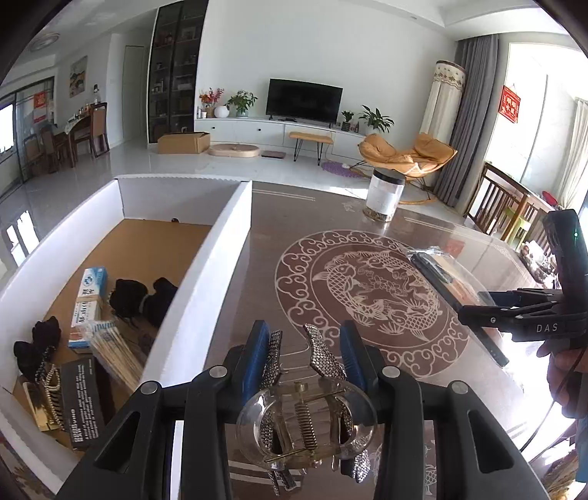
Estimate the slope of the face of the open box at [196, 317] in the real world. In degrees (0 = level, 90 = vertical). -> 89 degrees
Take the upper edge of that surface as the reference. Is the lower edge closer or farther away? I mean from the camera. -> farther away
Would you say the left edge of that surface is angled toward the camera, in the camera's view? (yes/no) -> yes
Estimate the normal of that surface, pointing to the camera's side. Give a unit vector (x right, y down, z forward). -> [0.99, 0.13, 0.04]
